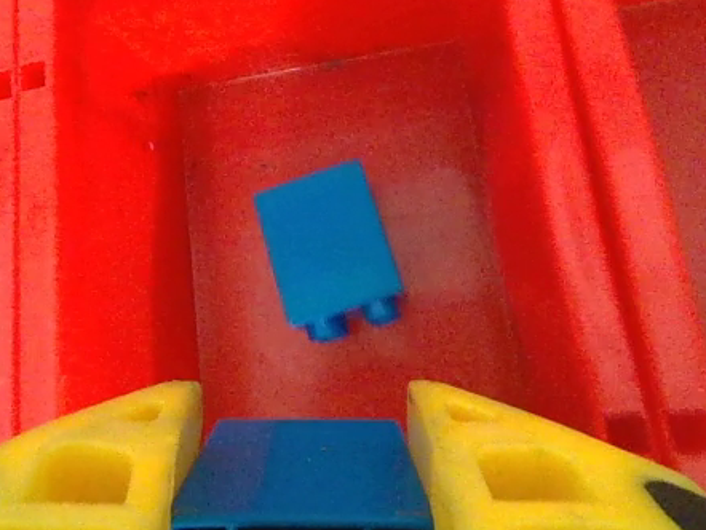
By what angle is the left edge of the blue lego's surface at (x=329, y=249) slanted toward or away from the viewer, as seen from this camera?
7 degrees away
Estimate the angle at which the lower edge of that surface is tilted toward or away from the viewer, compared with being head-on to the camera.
6 degrees toward
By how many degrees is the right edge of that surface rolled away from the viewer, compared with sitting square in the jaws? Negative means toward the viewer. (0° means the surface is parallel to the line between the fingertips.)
-9
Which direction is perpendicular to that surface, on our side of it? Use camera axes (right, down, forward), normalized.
x=-0.08, y=-0.08, z=-0.99
